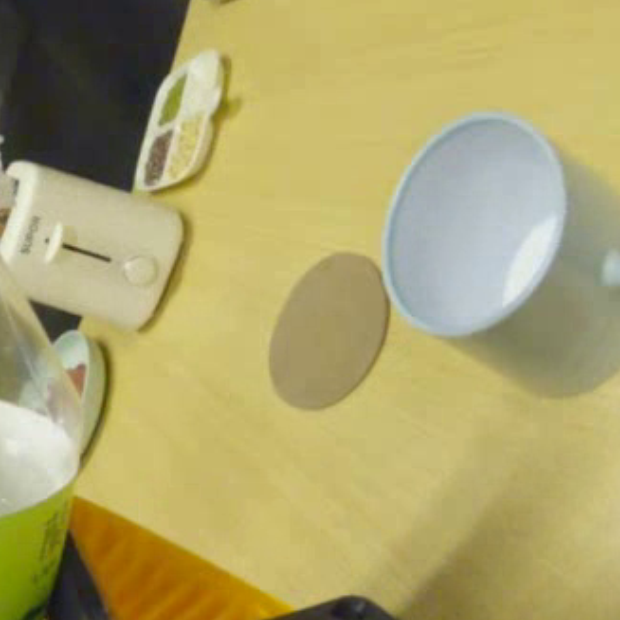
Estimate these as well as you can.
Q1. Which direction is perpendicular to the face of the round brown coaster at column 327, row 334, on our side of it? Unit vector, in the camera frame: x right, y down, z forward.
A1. x=-0.76, y=-0.32, z=-0.57

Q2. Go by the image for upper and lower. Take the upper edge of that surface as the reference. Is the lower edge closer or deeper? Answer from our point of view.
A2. Closer

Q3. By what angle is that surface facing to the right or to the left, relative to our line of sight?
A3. Left by 50°

